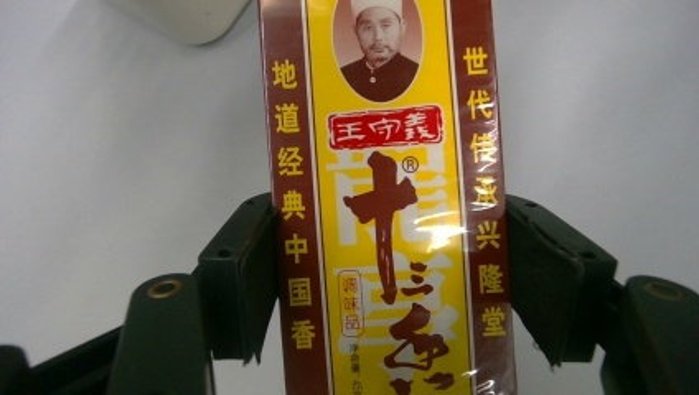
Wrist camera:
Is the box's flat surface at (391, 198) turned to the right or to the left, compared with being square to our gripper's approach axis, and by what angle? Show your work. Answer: Normal (right, down, forward): (0.00, 0.01, -1.00)
Fingers: (0.00, -0.32, 0.95)
Result: 0°.
